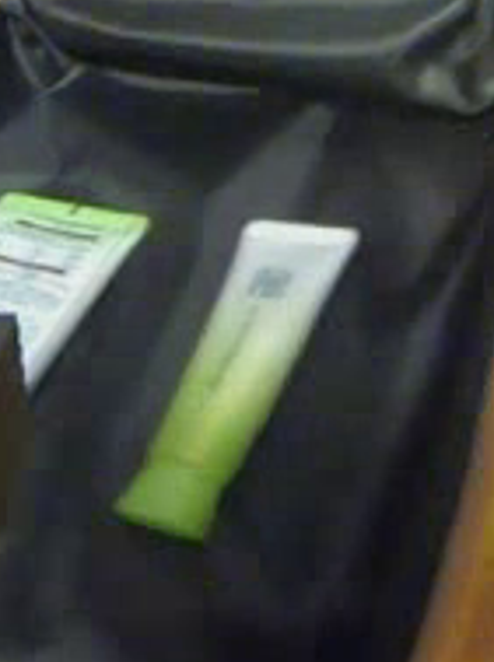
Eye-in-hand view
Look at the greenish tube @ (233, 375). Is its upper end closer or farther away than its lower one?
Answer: farther away
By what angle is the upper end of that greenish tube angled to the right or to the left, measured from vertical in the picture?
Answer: to the right by 25 deg
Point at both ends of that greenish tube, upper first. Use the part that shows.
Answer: (305, 216) and (157, 532)
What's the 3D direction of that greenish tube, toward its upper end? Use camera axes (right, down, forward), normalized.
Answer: (0.35, -0.89, 0.29)
